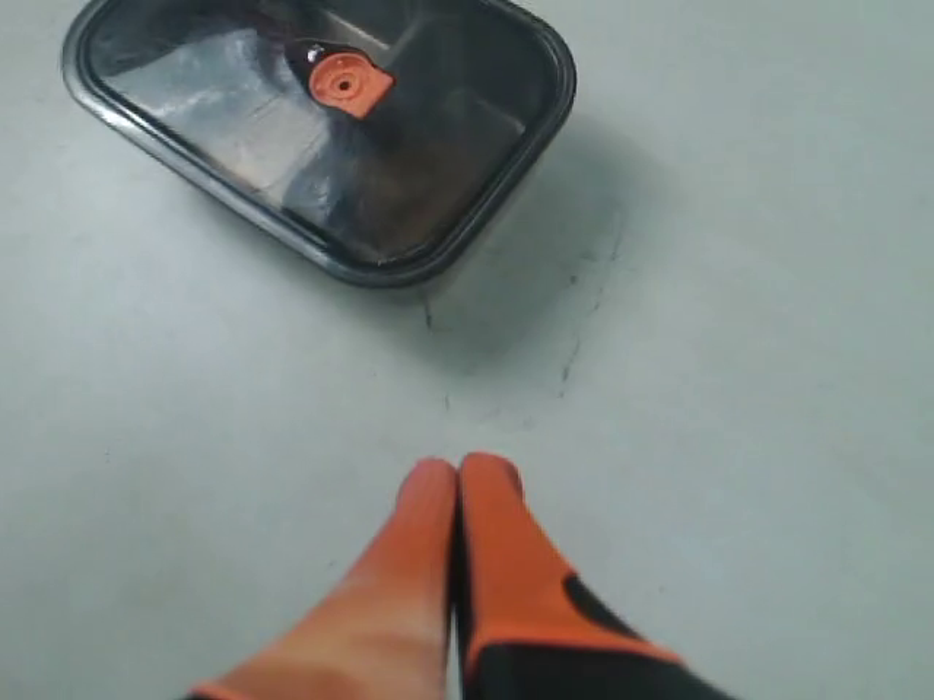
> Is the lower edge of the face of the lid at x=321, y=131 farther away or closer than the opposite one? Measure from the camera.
Closer.
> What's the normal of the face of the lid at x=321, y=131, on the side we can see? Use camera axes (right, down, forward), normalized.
[-0.03, -0.26, -0.97]
